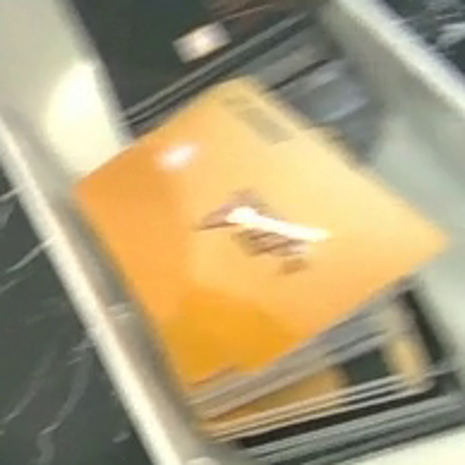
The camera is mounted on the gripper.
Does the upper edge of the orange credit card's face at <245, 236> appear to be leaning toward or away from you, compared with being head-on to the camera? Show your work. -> Normal (right, down, forward): (-0.34, -0.50, -0.80)
Result: away from me
